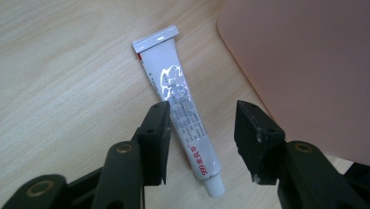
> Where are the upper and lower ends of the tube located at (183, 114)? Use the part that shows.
(149, 34) and (219, 196)
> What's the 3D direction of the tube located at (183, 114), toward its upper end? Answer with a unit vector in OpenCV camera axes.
x=-0.40, y=-0.92, z=0.03
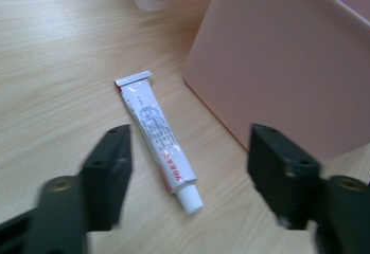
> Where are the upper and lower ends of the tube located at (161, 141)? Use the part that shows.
(126, 74) and (197, 210)
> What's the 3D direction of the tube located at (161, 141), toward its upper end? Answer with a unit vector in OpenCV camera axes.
x=-0.46, y=-0.78, z=0.43
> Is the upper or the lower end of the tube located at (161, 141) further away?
upper
